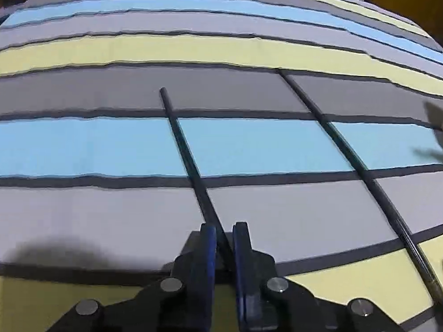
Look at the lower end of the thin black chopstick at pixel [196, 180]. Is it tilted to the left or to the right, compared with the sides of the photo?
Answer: to the right
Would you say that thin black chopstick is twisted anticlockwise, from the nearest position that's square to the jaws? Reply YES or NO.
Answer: YES
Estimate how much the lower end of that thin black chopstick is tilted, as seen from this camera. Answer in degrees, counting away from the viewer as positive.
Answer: -32
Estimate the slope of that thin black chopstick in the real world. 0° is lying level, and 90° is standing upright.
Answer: 1 deg
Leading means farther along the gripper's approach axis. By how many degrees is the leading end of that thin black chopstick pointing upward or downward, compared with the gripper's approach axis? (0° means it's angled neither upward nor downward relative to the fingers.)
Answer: 42 deg upward
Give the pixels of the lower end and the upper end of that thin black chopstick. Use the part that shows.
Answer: [235, 271] and [160, 88]
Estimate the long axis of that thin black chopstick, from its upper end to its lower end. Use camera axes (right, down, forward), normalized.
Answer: x=0.38, y=0.79, z=-0.48
